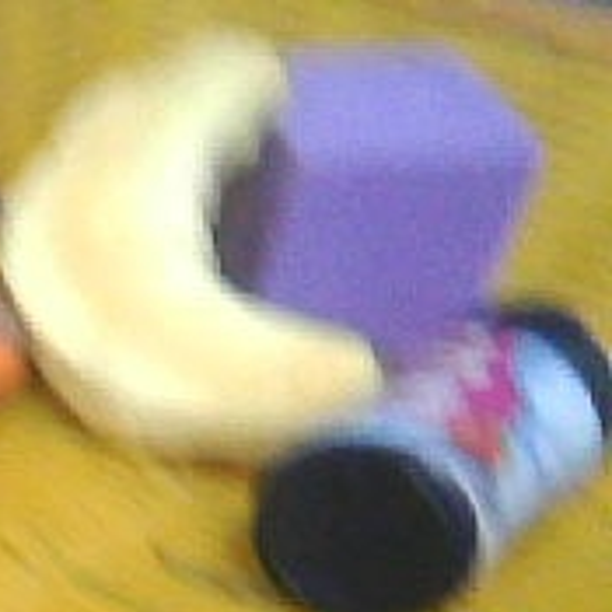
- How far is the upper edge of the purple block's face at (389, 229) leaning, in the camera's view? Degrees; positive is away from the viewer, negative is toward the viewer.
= -31
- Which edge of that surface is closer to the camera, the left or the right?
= the left edge
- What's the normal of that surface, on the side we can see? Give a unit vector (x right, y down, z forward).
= [0.32, 0.52, -0.79]
